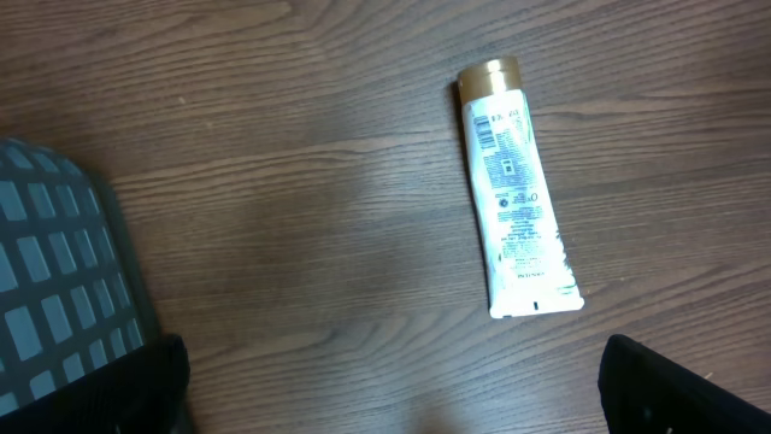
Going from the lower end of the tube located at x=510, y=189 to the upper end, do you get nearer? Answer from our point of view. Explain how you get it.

Ends: upper x=484, y=63; lower x=535, y=314
Axis, lower to upper (right, down, forward): (-0.26, -0.95, -0.18)
Result: yes

